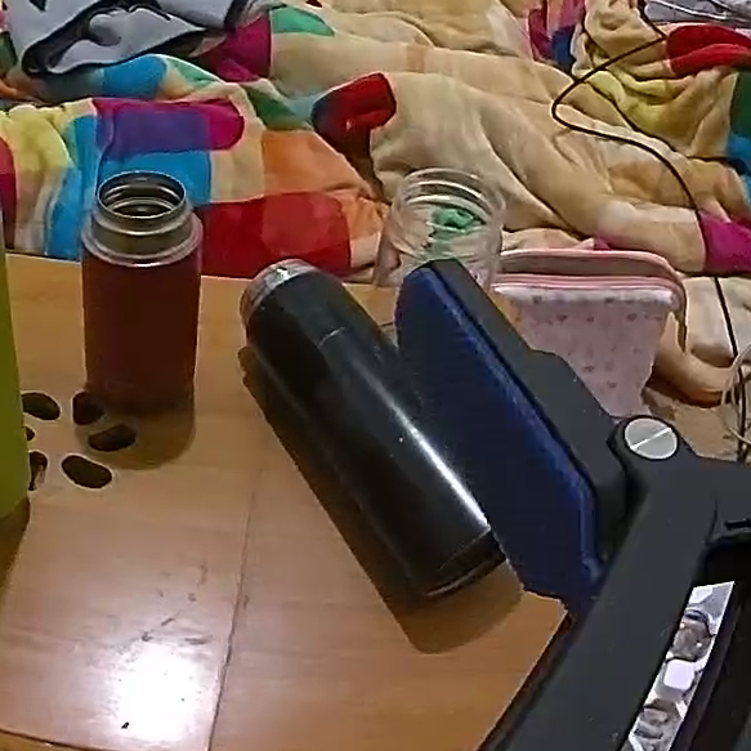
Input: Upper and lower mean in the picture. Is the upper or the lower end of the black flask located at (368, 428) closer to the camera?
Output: the lower end
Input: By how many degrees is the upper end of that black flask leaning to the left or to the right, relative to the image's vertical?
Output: to the left by 31°
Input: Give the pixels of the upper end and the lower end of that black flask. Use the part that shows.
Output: (269, 266) and (463, 587)
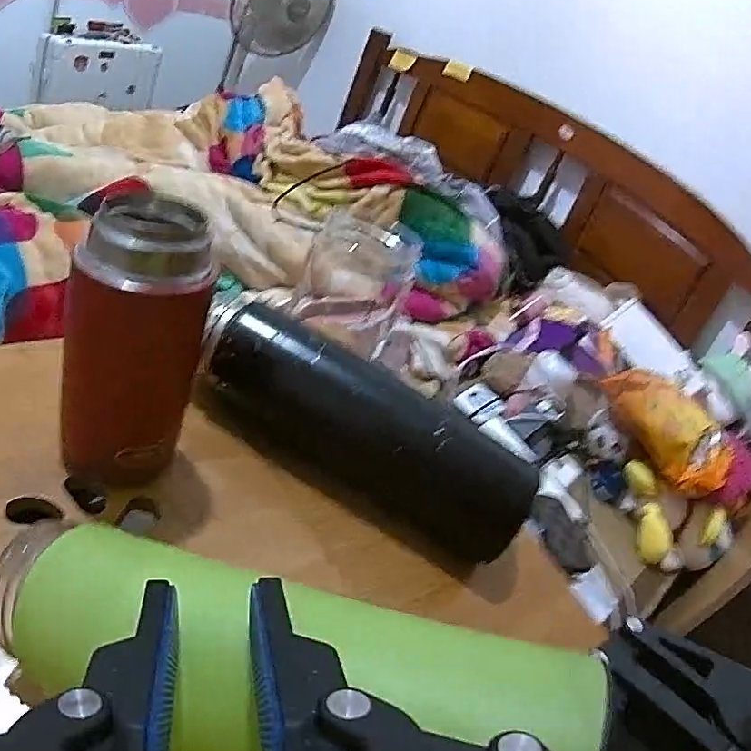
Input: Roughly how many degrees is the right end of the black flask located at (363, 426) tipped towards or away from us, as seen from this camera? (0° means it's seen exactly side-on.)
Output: towards us by 6°
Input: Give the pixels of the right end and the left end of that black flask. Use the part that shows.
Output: (523, 526) and (197, 332)
